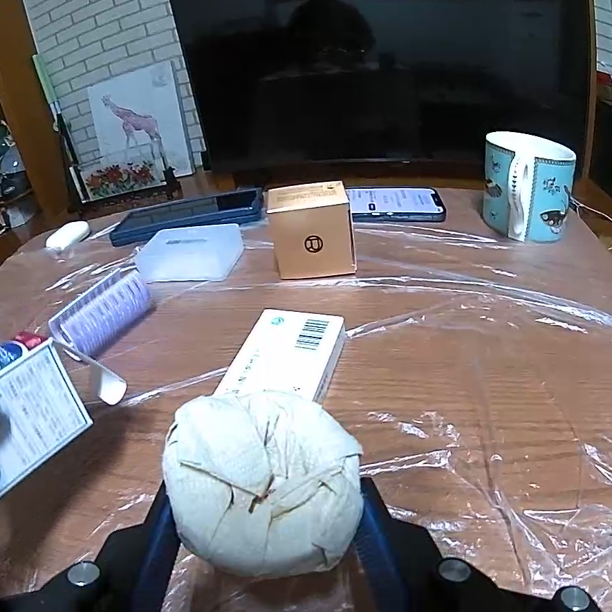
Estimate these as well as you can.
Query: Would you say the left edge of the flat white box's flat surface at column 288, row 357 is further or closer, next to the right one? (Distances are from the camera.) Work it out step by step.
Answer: Normal (right, down, forward): (-0.10, -0.80, -0.59)
Result: Further
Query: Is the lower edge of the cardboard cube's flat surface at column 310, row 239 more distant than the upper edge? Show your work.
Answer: Normal (right, down, forward): (0.00, 0.55, -0.84)
Result: Yes
